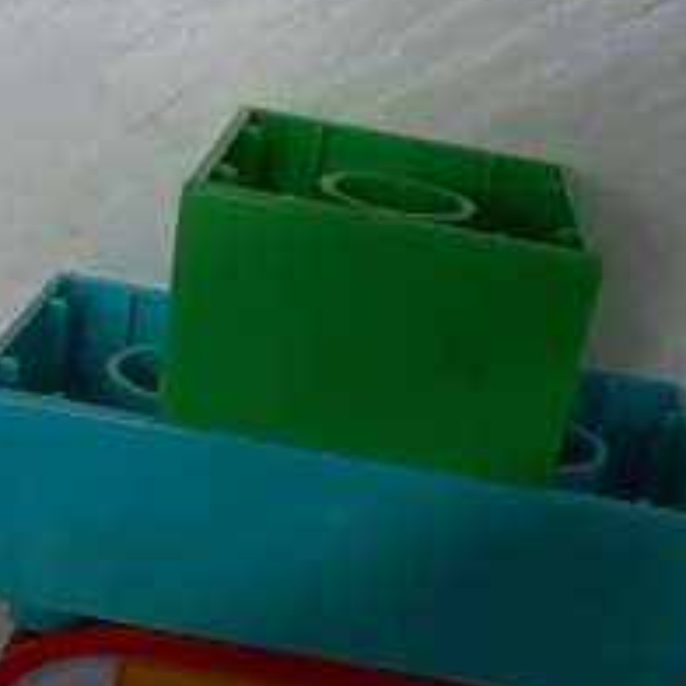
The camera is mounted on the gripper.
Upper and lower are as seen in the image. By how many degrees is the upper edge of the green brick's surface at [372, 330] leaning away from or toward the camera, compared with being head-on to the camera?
19° toward.

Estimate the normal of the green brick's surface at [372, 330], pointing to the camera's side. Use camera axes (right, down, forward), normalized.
(-0.06, 0.33, -0.94)

